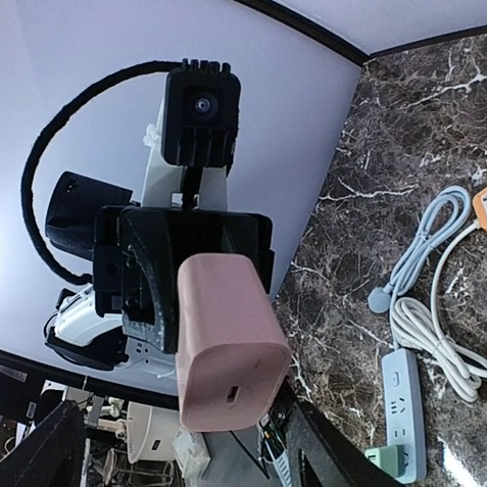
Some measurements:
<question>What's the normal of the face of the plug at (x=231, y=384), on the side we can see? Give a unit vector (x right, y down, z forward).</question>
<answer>[0.19, 0.49, -0.85]</answer>
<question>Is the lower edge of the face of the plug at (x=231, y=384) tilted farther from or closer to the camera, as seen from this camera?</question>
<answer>farther from the camera</answer>
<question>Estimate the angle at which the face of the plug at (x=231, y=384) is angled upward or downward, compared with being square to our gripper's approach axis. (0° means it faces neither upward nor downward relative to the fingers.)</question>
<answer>downward by 4 degrees</answer>
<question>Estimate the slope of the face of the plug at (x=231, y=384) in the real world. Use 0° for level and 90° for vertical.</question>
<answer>90 degrees</answer>
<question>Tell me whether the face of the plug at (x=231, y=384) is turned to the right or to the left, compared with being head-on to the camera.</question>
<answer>to the right</answer>
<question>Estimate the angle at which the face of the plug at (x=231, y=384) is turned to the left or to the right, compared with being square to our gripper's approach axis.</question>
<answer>to the right by 3 degrees</answer>
